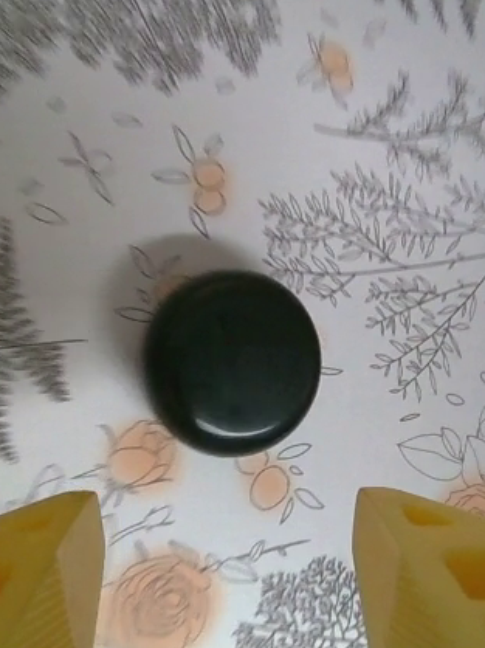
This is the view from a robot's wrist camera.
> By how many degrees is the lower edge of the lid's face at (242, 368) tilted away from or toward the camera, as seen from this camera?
toward the camera by 1°
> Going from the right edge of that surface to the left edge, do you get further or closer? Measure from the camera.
closer
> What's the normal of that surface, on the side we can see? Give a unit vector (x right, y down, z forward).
[0.38, -0.09, -0.92]
